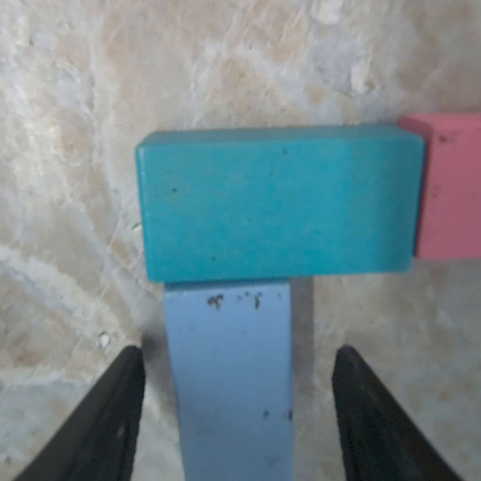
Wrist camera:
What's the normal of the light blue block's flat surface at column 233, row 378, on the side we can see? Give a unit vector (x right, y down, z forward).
[0.05, 0.44, -0.90]
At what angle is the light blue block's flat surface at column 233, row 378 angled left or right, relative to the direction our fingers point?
right by 3°
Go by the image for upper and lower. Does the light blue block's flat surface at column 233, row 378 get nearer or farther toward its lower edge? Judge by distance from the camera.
farther
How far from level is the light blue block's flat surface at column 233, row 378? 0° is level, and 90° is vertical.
2°
